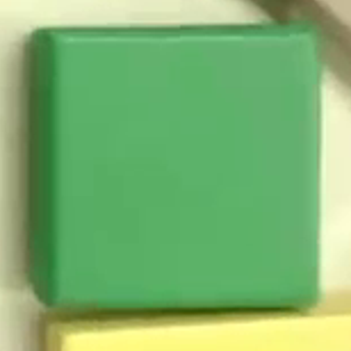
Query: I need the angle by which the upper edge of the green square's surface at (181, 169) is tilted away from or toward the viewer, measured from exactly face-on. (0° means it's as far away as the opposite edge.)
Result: 7 deg toward
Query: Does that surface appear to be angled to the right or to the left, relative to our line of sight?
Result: right
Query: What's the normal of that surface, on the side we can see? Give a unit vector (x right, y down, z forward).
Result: (0.34, 0.12, -0.93)
